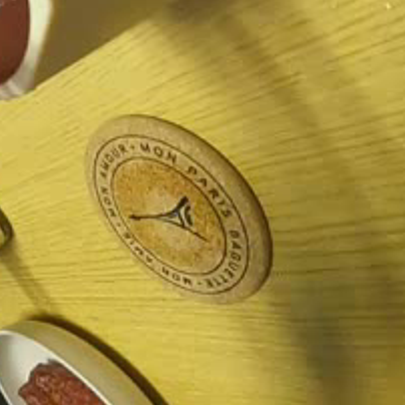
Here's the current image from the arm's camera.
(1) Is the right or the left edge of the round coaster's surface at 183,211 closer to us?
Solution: Right
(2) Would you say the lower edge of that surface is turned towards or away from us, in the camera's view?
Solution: Away
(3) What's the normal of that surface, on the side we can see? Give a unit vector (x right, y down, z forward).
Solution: x=-0.54, y=0.53, z=-0.65
